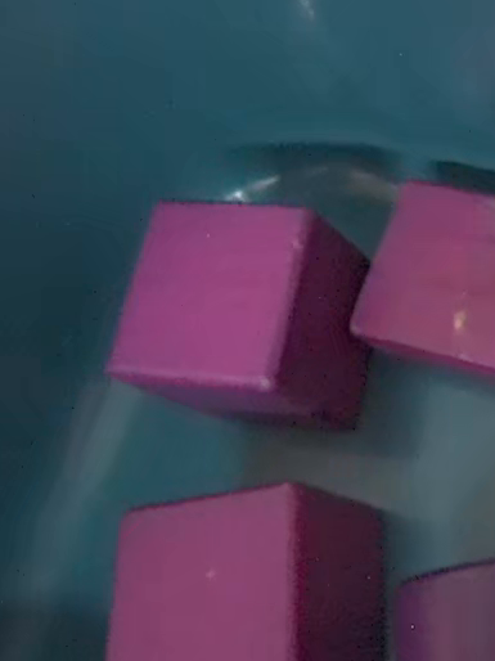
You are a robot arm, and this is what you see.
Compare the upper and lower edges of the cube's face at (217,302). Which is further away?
Upper
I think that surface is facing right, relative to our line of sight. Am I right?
No
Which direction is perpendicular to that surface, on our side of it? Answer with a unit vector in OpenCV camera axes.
x=-0.55, y=-0.33, z=-0.77
